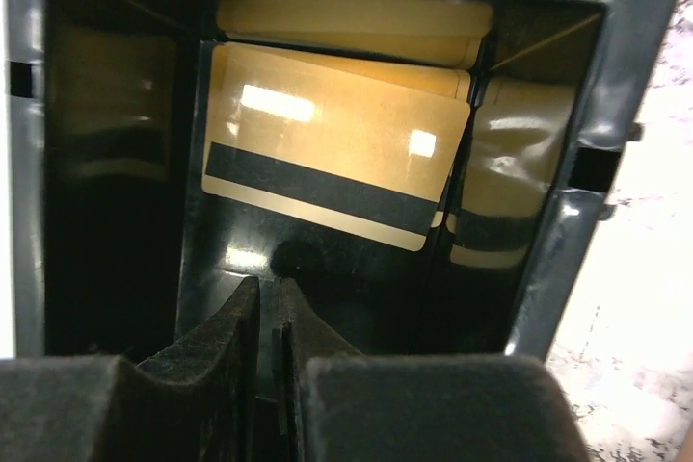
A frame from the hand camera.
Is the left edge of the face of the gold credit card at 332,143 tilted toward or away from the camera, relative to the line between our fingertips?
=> Away from the camera.
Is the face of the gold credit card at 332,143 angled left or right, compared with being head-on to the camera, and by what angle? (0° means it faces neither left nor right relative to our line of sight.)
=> Left by 6°.
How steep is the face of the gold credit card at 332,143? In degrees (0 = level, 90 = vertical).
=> 2°.
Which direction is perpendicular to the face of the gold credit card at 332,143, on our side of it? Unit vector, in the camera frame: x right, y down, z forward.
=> [-0.07, 0.26, -0.96]
